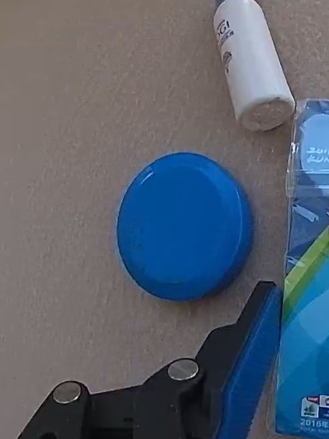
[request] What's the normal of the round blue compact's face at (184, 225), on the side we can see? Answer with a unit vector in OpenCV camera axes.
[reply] (-0.51, -0.15, -0.85)
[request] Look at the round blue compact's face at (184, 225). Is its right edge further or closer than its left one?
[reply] Closer
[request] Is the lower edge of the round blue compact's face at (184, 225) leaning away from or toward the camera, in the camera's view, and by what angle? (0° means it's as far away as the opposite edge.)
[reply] Toward by 9 degrees
